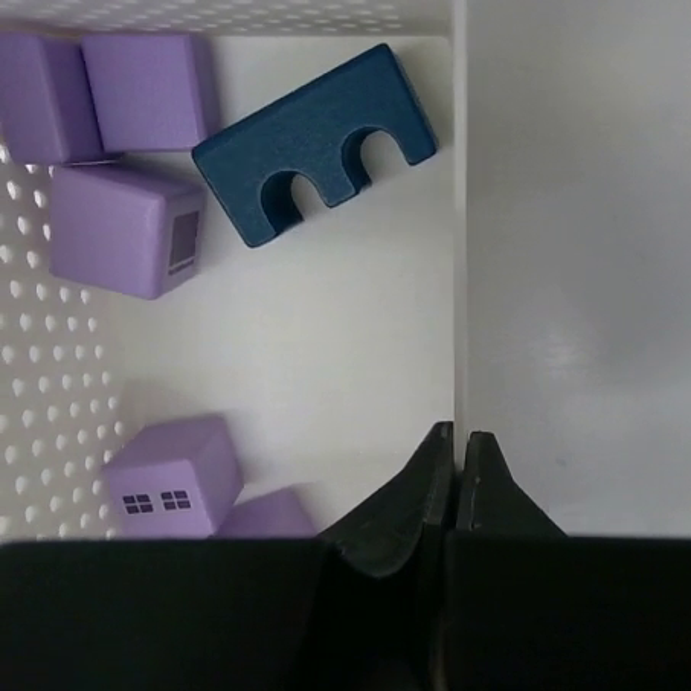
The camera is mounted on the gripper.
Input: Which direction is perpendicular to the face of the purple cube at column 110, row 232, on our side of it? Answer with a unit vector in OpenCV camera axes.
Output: (-0.26, 0.25, -0.93)
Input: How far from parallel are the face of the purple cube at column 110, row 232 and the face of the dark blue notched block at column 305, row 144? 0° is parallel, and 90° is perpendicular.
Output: 11 degrees
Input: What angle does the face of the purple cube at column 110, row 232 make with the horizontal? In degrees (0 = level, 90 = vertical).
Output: 15 degrees
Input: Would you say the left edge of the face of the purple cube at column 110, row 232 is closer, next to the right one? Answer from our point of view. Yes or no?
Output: No
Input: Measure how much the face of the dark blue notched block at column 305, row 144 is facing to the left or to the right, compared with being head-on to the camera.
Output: 10 degrees to the left
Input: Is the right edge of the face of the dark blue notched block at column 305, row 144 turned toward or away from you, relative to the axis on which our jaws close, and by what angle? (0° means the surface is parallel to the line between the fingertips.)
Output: 6 degrees away from me
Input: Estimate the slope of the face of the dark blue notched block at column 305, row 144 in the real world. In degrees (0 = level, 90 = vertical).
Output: 4 degrees
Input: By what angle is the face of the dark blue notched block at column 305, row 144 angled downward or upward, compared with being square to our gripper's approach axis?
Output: 26 degrees upward
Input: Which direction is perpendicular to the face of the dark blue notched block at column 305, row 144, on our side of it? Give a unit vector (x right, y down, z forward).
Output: (-0.11, 0.37, -0.92)
